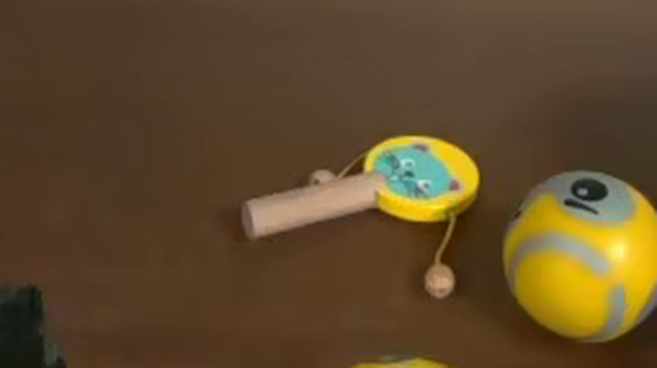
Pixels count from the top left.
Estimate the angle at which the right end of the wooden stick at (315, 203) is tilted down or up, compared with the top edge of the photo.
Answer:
up by 14 degrees
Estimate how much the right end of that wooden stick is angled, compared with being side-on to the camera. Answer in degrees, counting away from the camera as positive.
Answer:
20
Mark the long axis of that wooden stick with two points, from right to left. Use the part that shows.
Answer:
(384, 186) and (243, 220)
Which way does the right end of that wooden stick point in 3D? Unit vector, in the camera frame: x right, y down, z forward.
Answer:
x=0.91, y=-0.20, z=0.36
